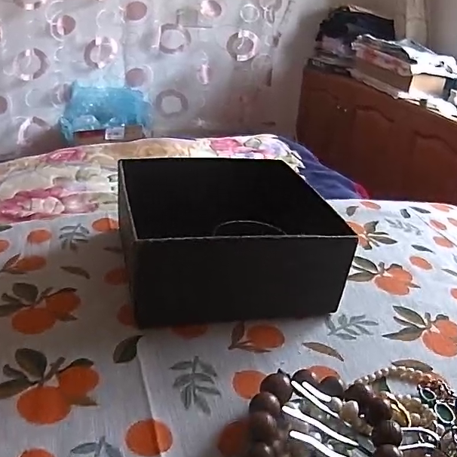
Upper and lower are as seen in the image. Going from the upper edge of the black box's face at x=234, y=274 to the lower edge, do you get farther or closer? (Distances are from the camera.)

Farther.

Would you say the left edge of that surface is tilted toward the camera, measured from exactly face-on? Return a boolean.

True

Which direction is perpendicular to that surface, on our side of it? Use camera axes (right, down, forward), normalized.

[0.26, 0.46, -0.85]

